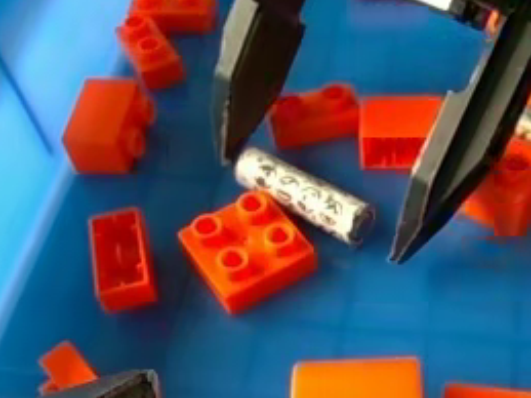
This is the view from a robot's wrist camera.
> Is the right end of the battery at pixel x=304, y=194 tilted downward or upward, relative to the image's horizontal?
Downward.
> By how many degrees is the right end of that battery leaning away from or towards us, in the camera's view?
Towards us by 30°.
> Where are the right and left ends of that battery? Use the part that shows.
x=370, y=230 and x=237, y=158
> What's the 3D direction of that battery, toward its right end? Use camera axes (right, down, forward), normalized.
(0.74, 0.41, -0.54)
